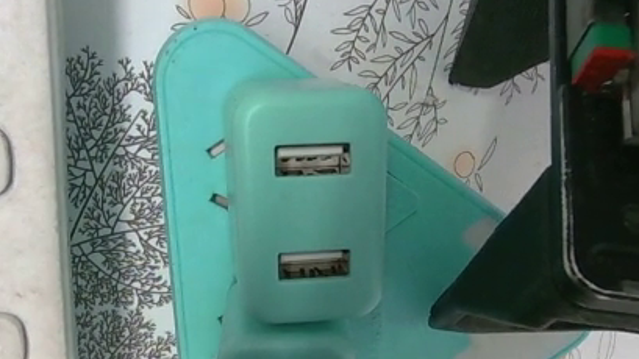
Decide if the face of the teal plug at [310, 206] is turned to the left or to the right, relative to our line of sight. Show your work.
Normal (right, down, forward): (0.15, 0.20, -0.97)
Result: Right.
